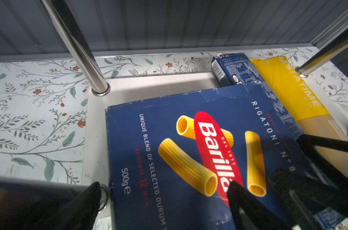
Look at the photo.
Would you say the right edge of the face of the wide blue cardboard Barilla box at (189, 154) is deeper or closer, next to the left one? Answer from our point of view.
Deeper.
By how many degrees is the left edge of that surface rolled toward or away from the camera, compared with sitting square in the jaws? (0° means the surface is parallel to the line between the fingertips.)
Toward the camera by 6 degrees.
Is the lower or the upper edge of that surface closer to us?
The lower edge.
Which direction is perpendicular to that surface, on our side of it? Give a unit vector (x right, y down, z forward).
(0.17, -0.46, -0.87)
